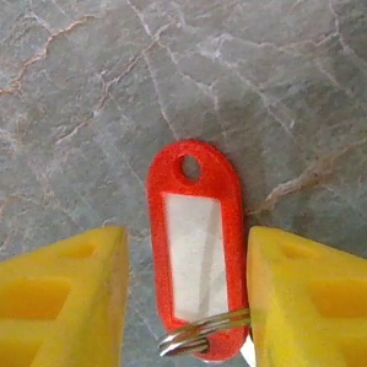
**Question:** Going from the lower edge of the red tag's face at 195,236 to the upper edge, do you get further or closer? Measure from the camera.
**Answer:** closer

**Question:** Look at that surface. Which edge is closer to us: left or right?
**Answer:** right

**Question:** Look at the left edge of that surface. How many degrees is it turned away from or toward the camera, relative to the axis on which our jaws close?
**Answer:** 26° away

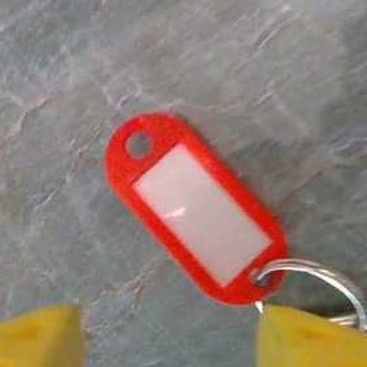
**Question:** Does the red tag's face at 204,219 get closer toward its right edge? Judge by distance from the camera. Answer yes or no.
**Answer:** yes

